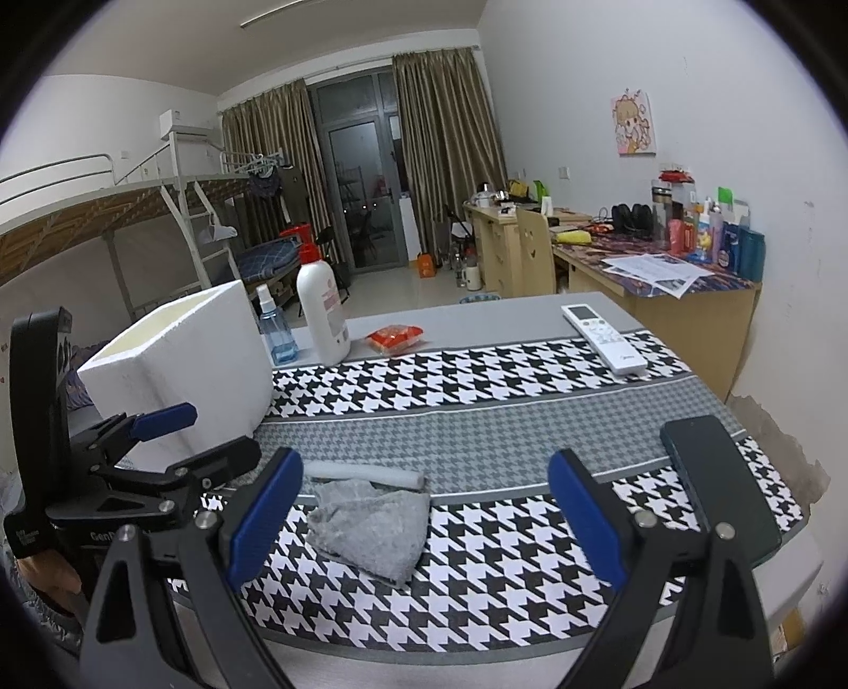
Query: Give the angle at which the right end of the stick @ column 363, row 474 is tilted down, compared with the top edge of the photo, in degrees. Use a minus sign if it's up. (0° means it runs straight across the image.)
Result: 7
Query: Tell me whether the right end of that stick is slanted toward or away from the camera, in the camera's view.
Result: toward
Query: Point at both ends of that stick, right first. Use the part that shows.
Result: column 424, row 480 and column 301, row 465
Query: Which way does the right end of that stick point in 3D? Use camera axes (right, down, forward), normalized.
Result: [0.95, -0.05, -0.29]
